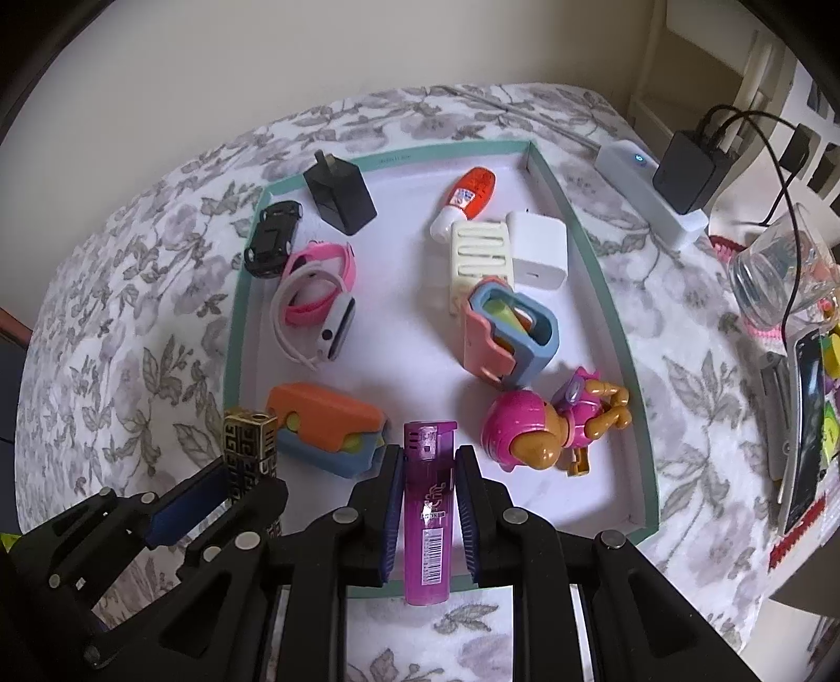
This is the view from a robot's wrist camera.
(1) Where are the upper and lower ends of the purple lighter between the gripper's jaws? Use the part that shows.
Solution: (x=433, y=421) and (x=424, y=605)
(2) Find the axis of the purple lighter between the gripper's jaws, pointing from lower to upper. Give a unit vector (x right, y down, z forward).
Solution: [0.05, -0.99, 0.17]
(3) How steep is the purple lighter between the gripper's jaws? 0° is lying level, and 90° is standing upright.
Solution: 12 deg
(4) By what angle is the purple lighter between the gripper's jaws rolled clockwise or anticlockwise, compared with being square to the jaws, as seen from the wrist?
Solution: 3 deg clockwise
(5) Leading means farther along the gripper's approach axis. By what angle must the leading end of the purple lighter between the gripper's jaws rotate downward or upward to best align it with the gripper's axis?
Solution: turn it 71 deg downward
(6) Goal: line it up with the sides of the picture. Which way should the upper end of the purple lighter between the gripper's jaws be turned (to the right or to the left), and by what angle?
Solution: turn it 3 deg to the left
